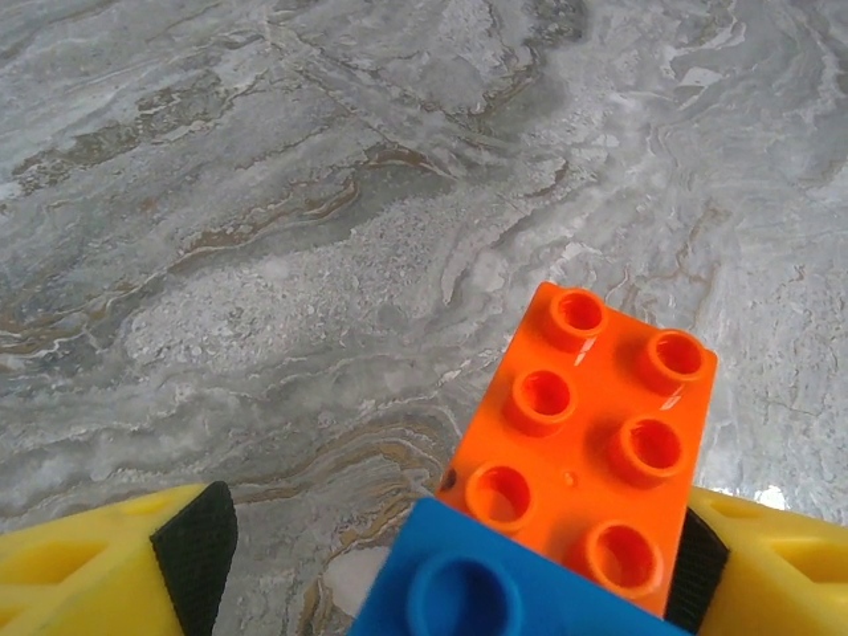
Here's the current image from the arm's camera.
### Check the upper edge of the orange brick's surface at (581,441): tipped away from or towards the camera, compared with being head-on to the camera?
away

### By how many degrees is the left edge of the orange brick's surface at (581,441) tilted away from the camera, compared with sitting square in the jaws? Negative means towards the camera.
-6

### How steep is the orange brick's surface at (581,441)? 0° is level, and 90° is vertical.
1°

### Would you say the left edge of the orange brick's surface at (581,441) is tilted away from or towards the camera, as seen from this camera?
towards

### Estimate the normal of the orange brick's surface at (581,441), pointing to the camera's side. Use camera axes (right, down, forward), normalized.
x=0.08, y=-0.58, z=-0.81

